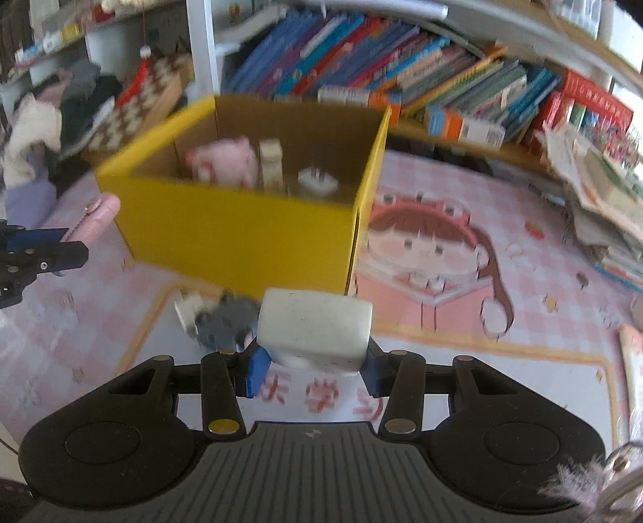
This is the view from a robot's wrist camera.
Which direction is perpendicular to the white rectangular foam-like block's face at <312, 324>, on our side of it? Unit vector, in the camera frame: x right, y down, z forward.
(0.01, -0.48, -0.88)

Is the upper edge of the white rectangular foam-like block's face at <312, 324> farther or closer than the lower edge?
farther

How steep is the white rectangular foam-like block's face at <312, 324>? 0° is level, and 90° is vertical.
14 degrees

